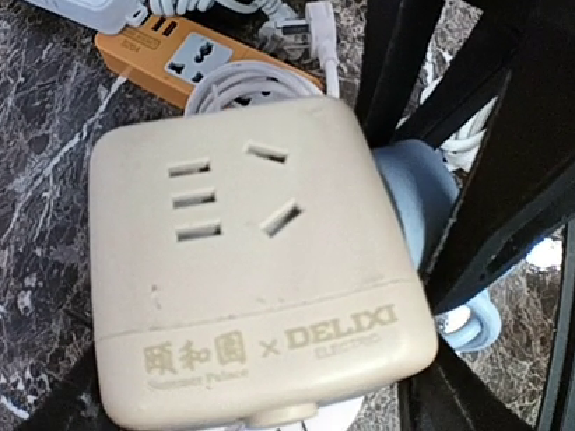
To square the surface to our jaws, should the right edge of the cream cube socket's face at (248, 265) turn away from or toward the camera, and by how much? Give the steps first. Normal (right, down, forward): x=0.04, y=-0.48, z=-0.87
Line between the fingertips: x=1.00, y=-0.02, z=0.03
Result: turn it 2° toward the camera
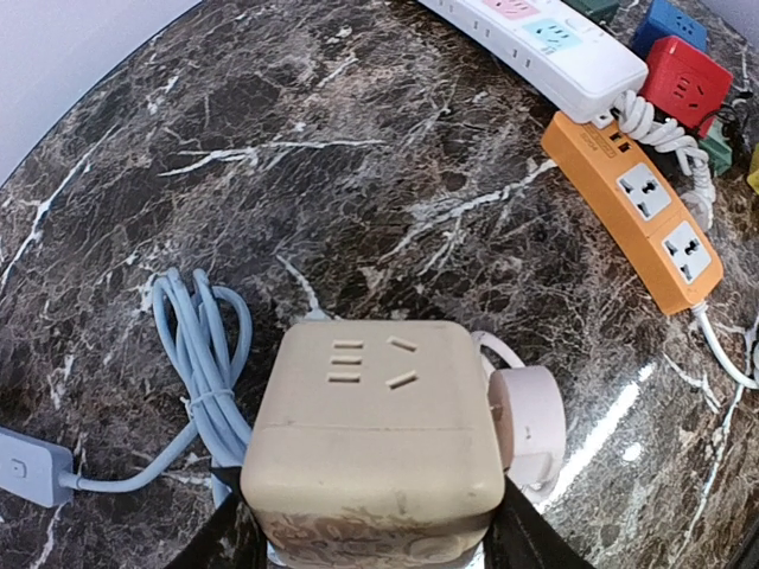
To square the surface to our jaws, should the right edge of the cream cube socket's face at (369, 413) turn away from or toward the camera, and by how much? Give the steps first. Normal (right, down, forward): x=0.00, y=-0.86, z=-0.52
Line between the fingertips: x=1.00, y=-0.02, z=0.01
Result: turn it 1° toward the camera
